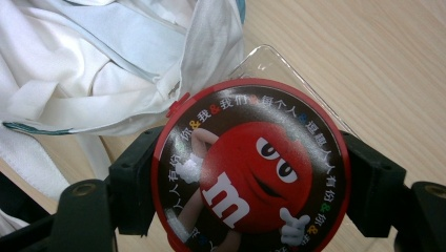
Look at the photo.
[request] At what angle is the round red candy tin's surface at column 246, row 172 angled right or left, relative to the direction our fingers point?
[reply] 1° left
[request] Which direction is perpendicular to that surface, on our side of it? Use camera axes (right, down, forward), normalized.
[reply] (0.00, 0.05, -1.00)
